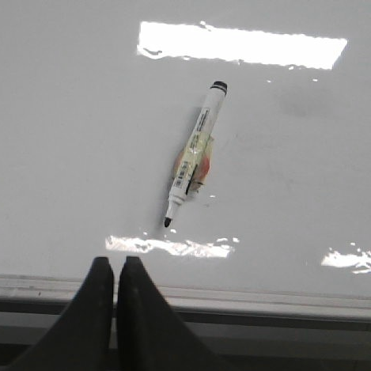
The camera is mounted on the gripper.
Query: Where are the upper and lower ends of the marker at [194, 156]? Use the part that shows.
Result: [222, 82] and [168, 228]
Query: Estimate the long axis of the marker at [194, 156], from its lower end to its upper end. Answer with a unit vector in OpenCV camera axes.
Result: x=0.33, y=-0.91, z=0.26
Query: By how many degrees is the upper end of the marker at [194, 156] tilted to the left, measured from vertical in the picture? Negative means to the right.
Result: -20
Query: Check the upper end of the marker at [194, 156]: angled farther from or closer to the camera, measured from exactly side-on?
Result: Farther.
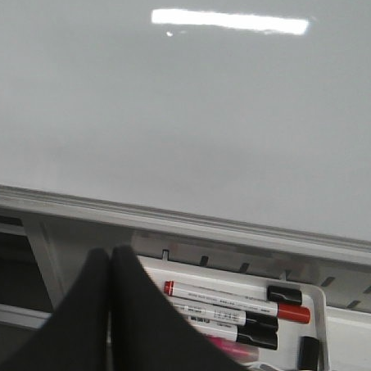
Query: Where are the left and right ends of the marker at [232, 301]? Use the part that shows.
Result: [164, 287] and [310, 316]
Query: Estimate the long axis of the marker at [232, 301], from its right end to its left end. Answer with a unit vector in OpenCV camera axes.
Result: x=-0.99, y=-0.15, z=-0.02
